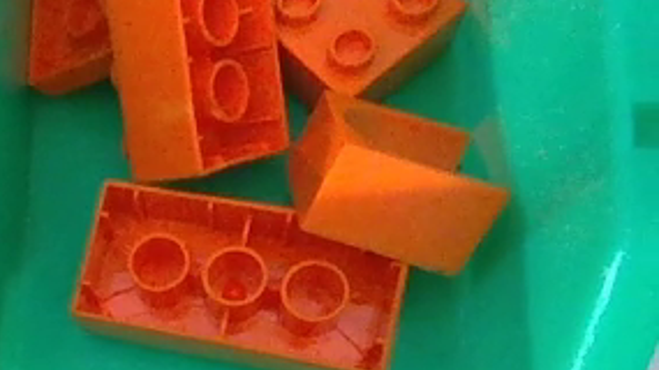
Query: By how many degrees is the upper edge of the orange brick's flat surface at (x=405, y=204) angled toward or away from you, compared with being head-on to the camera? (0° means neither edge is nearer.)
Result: Toward me by 34°
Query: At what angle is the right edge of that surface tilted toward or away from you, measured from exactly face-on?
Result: Away from me by 5°
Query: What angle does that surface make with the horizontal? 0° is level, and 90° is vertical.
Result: 51°
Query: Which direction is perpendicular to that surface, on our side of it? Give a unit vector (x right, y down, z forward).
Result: [0.02, 0.55, -0.84]
